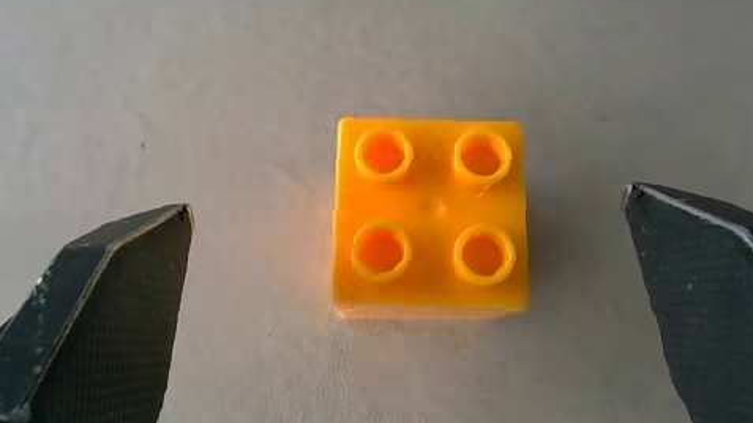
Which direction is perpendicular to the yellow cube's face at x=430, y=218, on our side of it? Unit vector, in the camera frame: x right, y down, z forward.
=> (0.02, -0.25, -0.97)
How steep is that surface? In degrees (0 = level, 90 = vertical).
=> 3 degrees
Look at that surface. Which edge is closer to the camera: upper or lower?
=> the lower edge
